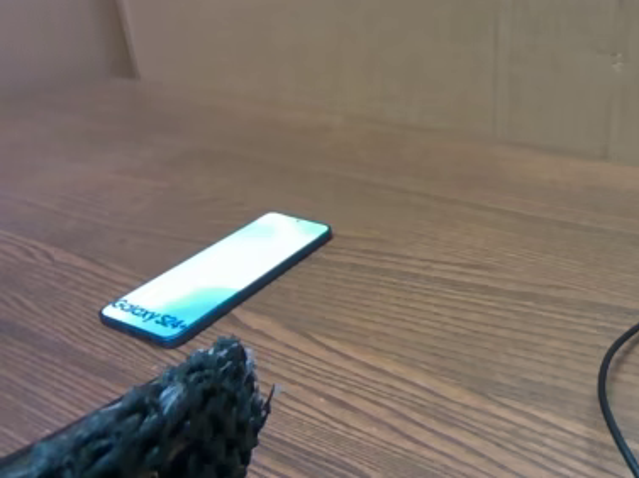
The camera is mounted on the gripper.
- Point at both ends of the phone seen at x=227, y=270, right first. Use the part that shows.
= x=319, y=211 and x=118, y=341
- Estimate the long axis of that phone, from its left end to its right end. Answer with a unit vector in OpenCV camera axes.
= [0.66, -0.49, 0.57]
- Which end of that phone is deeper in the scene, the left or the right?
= the right end
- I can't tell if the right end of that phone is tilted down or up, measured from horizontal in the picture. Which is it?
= up
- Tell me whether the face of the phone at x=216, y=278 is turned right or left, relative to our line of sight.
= left
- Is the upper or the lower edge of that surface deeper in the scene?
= the upper edge
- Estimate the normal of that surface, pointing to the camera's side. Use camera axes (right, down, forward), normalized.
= [-0.20, -0.85, -0.49]
